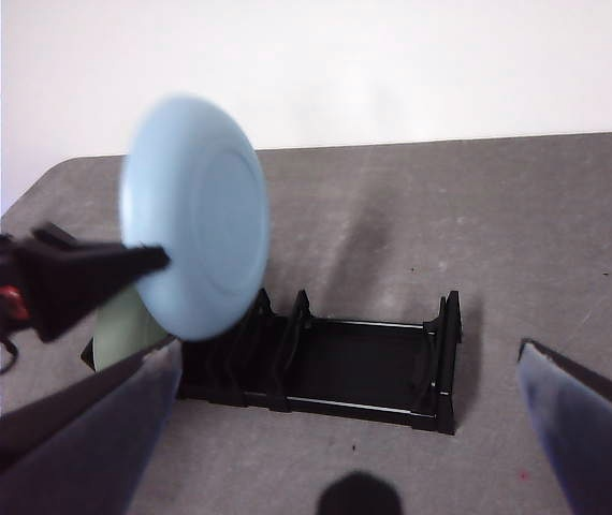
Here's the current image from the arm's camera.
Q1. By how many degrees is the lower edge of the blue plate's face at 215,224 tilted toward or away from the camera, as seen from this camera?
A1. Away by 2 deg

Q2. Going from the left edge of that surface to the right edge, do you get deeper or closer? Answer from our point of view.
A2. Deeper

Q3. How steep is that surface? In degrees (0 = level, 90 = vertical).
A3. 89 deg

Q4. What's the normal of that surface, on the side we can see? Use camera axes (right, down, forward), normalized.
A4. x=0.91, y=0.05, z=-0.42

